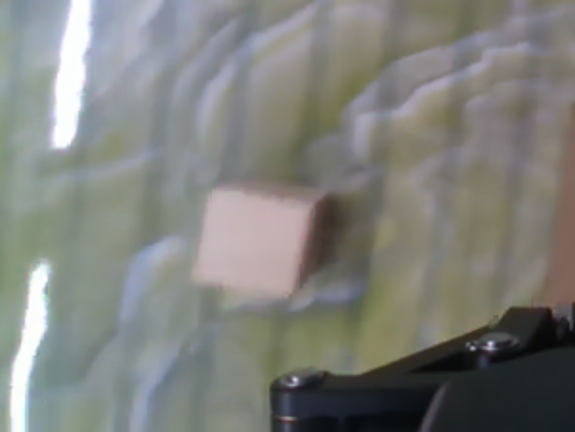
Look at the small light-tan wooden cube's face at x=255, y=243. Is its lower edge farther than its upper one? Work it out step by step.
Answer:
Normal (right, down, forward): (-0.24, 0.17, -0.95)
Result: Yes
